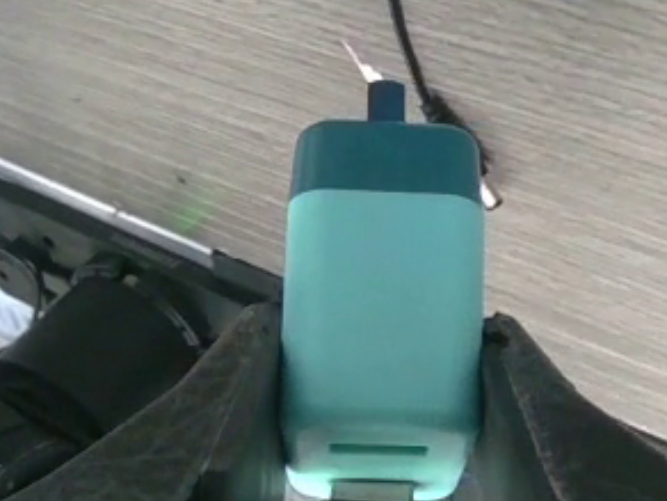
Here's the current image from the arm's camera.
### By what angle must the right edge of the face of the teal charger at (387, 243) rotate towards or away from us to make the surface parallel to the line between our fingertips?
turn it towards us by 6 deg

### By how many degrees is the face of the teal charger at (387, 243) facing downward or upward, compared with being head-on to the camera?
up by 25 deg

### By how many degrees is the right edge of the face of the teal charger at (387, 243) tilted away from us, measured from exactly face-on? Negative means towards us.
6

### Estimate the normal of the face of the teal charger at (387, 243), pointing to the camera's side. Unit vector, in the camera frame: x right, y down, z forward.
x=0.04, y=-0.42, z=-0.91

